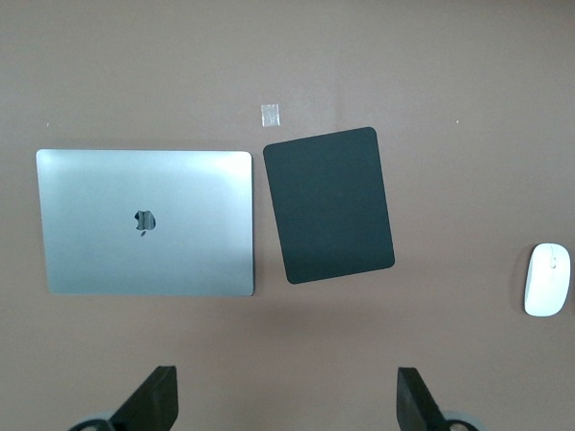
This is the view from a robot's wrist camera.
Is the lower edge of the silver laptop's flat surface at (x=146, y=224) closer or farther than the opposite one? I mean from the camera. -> farther
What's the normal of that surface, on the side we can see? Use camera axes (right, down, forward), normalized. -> x=-0.06, y=0.11, z=-0.99
